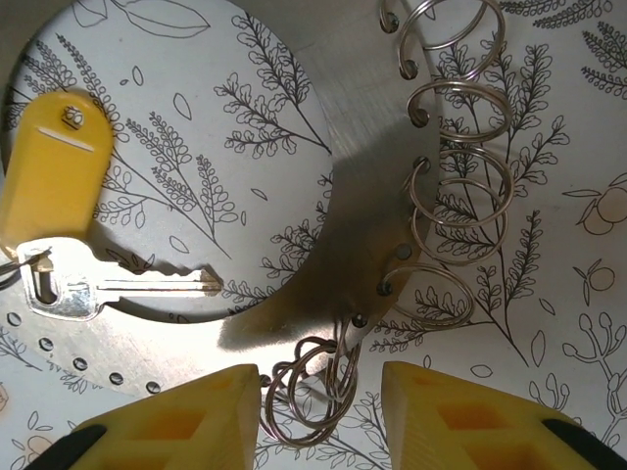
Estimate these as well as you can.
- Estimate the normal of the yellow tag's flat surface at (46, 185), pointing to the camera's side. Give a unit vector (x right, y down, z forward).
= x=0.02, y=0.21, z=-0.98
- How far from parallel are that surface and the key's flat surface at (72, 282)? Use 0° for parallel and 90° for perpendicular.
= 10 degrees
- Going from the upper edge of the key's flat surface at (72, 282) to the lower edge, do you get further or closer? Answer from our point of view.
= further
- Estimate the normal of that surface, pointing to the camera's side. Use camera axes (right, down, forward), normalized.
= x=-0.03, y=0.37, z=-0.93
